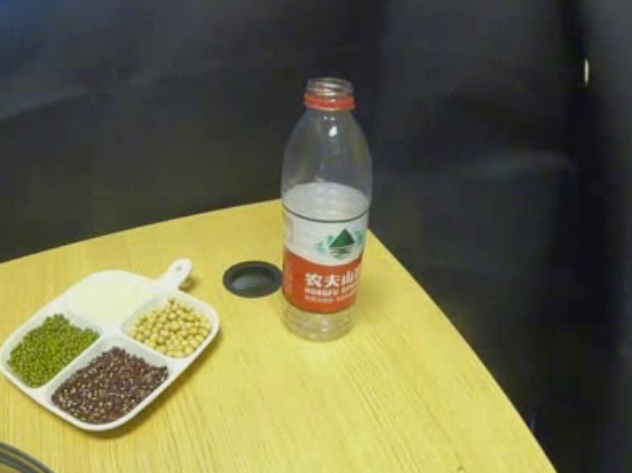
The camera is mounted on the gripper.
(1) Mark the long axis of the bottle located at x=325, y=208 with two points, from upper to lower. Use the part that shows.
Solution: x=328, y=77 and x=314, y=339
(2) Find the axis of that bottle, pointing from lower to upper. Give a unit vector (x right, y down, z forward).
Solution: (0.07, -0.95, -0.31)
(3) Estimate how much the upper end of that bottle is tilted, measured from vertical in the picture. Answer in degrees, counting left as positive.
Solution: -3
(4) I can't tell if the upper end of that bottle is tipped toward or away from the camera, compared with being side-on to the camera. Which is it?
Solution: Toward the camera
